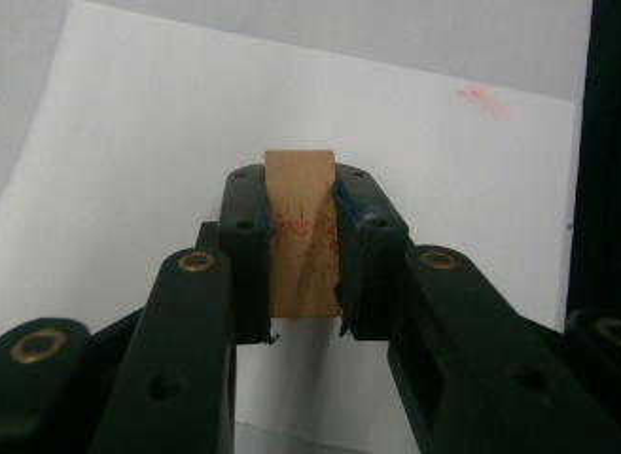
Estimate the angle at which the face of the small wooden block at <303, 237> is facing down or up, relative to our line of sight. Up by 5°.
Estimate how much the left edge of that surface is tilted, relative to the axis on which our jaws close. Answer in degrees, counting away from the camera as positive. 1
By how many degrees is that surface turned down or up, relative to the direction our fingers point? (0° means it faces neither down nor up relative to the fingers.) Up by 24°.
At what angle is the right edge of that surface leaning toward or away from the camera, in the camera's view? Away by 3°.
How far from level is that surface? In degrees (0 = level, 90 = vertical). 3°.
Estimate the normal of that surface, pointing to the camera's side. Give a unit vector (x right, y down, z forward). (0.08, -0.11, -0.99)
